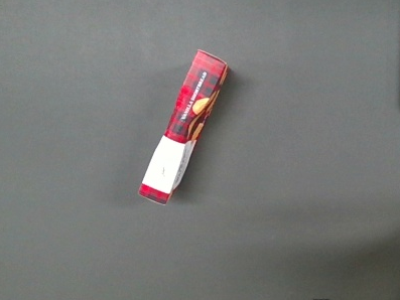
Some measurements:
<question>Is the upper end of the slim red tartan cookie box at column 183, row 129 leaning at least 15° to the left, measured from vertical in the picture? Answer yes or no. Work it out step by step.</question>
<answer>Ends: upper column 215, row 57; lower column 152, row 200
Result: no</answer>
